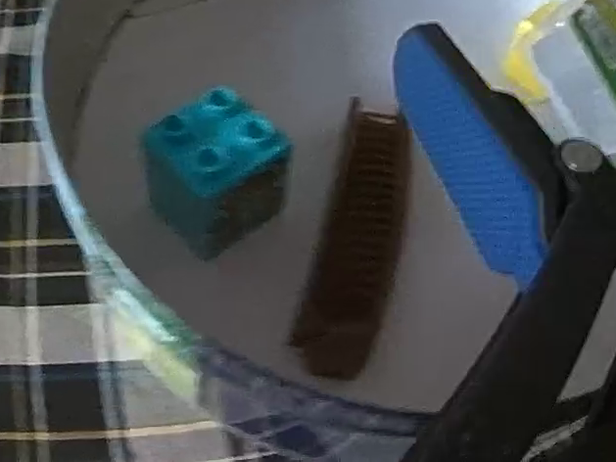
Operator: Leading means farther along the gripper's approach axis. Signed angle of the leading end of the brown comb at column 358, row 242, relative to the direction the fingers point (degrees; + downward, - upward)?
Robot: -12
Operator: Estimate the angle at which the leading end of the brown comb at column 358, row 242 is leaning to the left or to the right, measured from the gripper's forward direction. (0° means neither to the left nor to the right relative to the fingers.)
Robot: Right by 23 degrees
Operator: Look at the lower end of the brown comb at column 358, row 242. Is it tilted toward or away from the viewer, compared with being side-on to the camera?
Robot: Toward
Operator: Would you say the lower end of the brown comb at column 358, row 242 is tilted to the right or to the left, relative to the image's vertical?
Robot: Left
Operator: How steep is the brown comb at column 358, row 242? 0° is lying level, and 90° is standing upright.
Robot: 2 degrees
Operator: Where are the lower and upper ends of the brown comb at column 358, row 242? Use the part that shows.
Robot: column 324, row 379 and column 380, row 101
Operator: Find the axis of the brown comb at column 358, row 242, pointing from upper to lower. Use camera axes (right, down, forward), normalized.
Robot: (-0.18, 0.85, -0.49)
